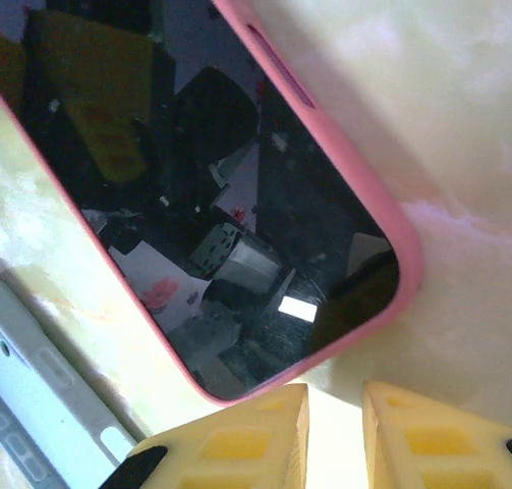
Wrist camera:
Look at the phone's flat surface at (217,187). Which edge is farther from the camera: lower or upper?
The lower edge

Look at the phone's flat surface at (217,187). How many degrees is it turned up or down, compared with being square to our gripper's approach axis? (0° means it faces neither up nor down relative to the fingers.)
10° up

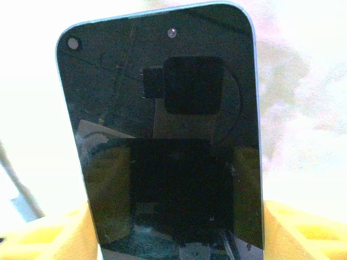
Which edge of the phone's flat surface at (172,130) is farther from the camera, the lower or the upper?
The lower edge

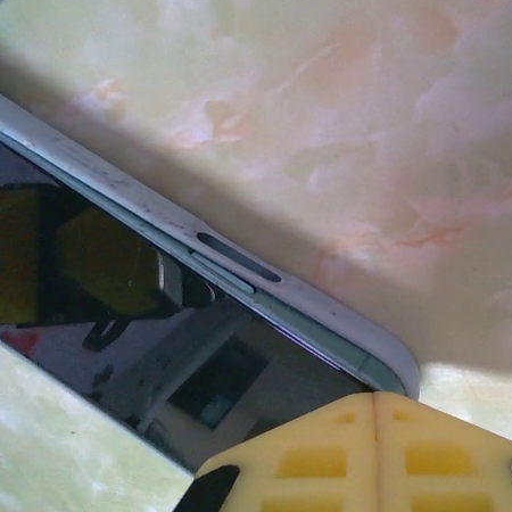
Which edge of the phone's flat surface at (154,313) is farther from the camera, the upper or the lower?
The lower edge

